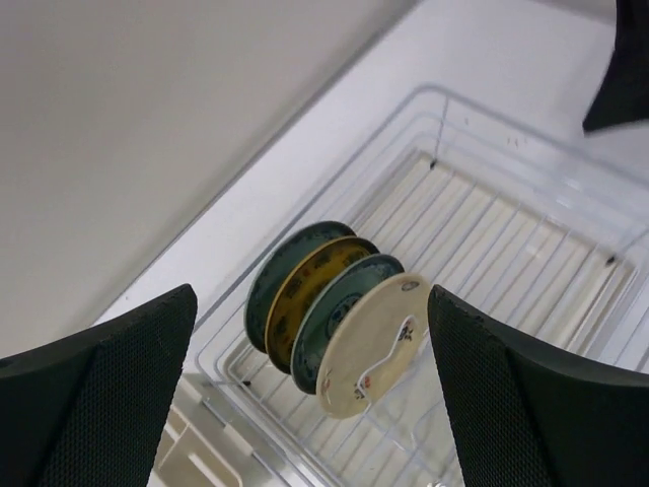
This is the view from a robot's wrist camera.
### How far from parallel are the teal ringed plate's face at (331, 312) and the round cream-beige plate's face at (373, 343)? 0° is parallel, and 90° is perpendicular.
3 degrees

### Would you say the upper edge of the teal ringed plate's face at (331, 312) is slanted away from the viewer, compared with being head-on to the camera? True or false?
false

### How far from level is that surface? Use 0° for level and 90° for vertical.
71 degrees

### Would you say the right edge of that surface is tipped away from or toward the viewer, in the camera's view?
away from the viewer

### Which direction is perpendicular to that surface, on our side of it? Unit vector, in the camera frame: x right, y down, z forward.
(0.63, 0.34, -0.70)

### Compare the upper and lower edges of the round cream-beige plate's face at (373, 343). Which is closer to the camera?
the upper edge

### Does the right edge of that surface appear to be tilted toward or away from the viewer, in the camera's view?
away from the viewer

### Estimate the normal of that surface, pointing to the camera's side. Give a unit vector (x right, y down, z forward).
(0.66, 0.38, -0.65)

